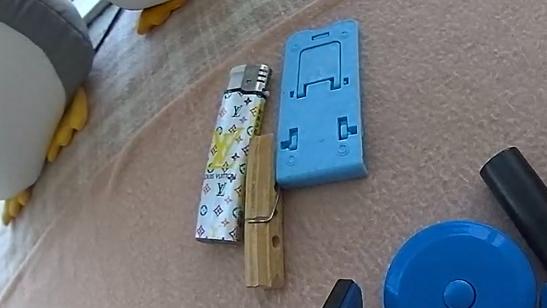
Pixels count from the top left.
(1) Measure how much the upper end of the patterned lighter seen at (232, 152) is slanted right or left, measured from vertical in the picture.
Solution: right by 12 degrees
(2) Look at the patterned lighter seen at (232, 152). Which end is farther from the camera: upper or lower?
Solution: the upper end
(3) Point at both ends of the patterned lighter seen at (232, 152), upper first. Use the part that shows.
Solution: (256, 62) and (215, 244)
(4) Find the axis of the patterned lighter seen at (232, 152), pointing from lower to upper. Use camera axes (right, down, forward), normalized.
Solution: (0.18, -0.93, 0.33)
